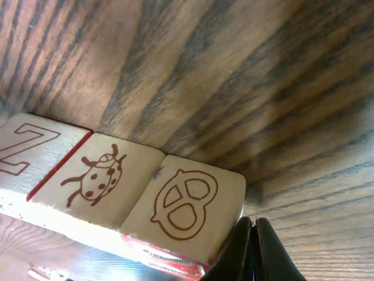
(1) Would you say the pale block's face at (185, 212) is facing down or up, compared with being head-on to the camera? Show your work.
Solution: Normal (right, down, forward): (-0.15, -0.53, -0.84)
Result: Up
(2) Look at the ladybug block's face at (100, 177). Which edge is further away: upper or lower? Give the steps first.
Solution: Normal (right, down, forward): (-0.12, -0.53, -0.84)
Result: The upper edge
